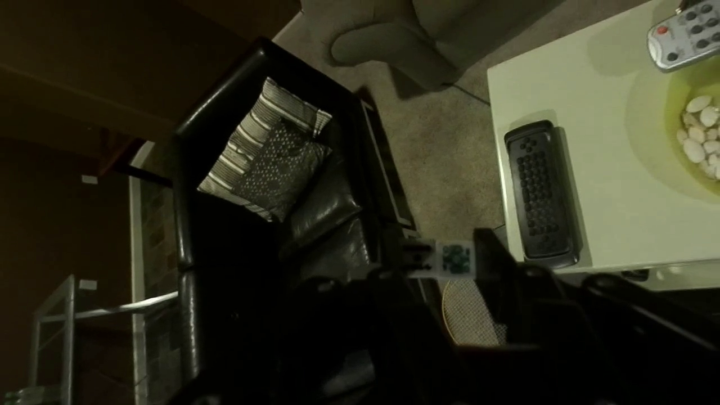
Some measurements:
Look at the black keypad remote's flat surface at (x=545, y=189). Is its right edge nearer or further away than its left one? Nearer.
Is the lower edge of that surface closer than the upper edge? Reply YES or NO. YES
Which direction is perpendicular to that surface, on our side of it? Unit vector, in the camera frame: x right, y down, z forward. [-0.64, -0.15, -0.75]
